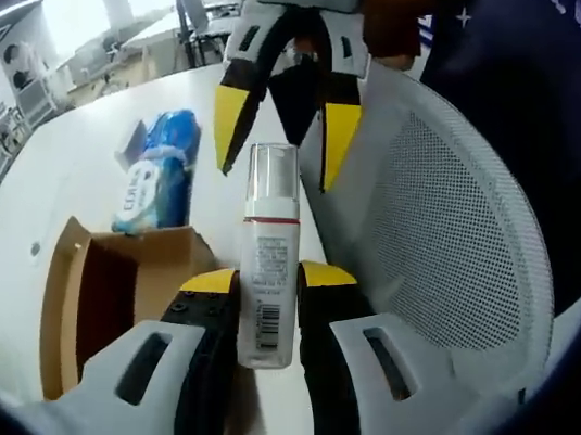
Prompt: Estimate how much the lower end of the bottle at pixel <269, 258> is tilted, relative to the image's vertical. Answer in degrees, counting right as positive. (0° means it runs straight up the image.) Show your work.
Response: Ends: lower <265, 368>; upper <271, 144>
Result: -2

